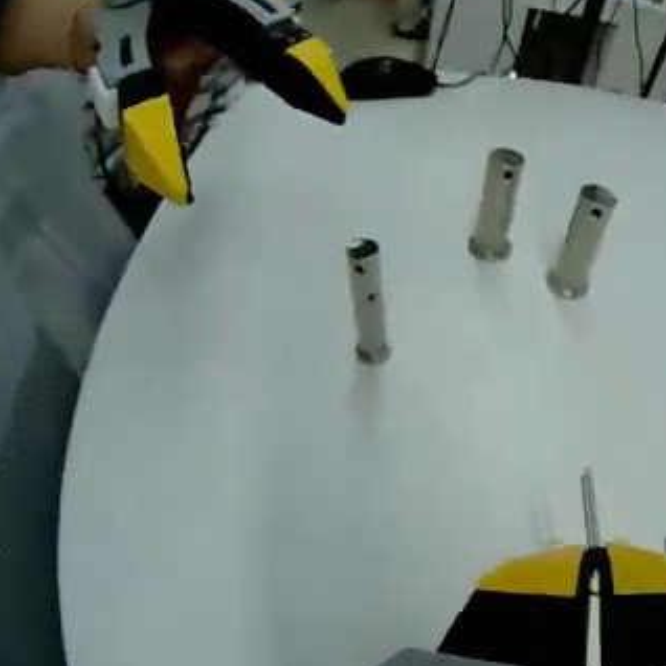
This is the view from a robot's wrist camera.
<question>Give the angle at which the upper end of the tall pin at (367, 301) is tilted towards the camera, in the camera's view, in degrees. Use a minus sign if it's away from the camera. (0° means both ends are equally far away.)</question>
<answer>47</answer>
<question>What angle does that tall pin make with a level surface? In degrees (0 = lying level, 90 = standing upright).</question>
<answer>89°</answer>
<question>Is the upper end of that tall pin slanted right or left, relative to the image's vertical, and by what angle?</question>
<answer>5° left</answer>
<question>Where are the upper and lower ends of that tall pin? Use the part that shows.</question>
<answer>(363, 239) and (375, 364)</answer>
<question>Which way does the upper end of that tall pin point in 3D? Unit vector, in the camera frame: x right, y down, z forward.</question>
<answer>x=-0.15, y=-0.64, z=-0.75</answer>
